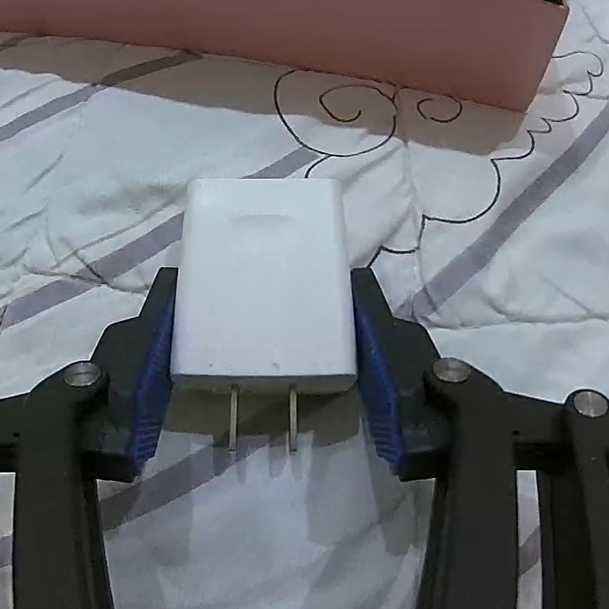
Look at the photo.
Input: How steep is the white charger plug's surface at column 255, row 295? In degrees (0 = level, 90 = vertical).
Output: 2°.
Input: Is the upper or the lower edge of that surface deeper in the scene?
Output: The upper edge.
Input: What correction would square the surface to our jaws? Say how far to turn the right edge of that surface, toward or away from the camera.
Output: Turn it 2° away from the camera.
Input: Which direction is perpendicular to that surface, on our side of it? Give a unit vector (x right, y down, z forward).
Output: x=0.05, y=-0.34, z=-0.94
